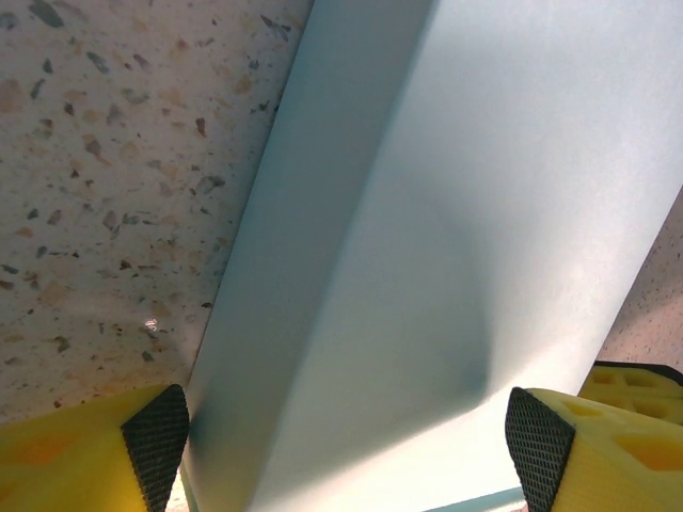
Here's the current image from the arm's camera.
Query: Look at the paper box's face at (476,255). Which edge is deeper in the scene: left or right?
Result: right
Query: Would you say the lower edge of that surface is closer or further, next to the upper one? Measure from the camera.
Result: further
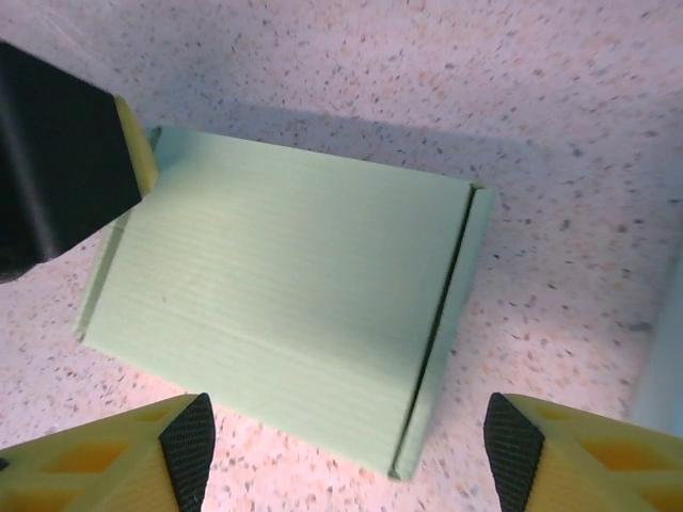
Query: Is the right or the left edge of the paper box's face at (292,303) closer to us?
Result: right
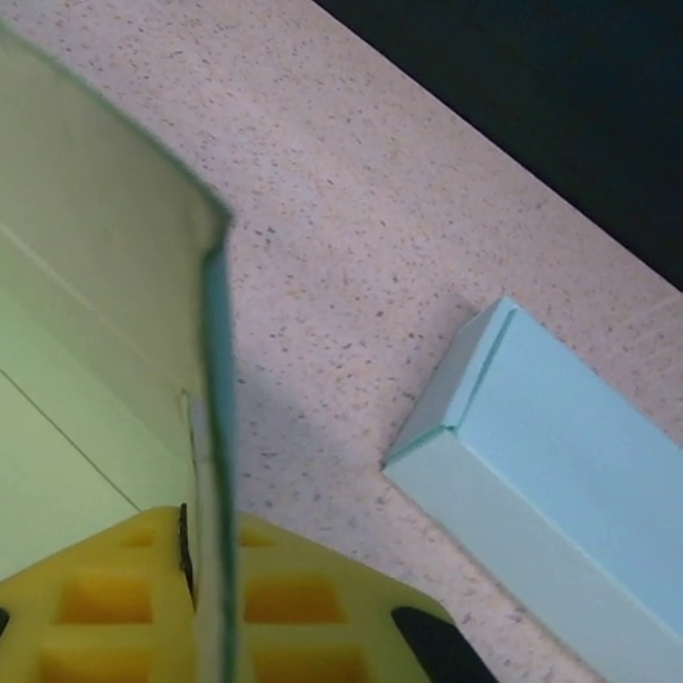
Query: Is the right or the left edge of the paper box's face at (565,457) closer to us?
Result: left
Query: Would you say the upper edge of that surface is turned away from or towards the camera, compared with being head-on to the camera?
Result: away
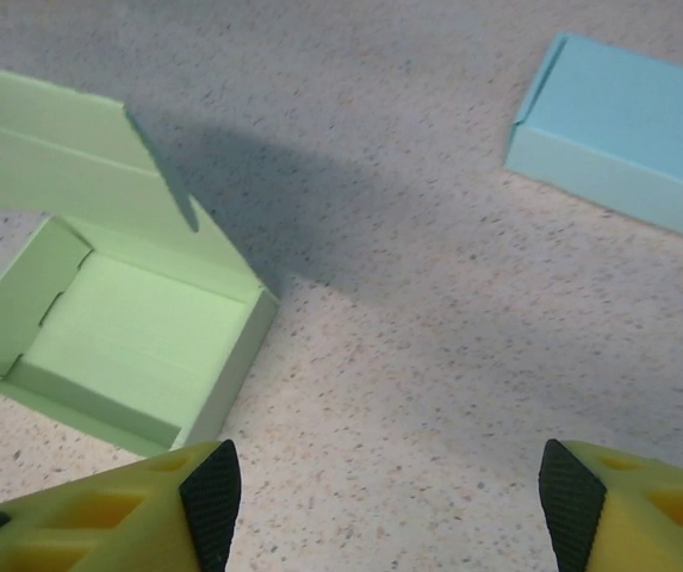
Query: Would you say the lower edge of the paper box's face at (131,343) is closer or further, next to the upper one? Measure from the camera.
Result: closer
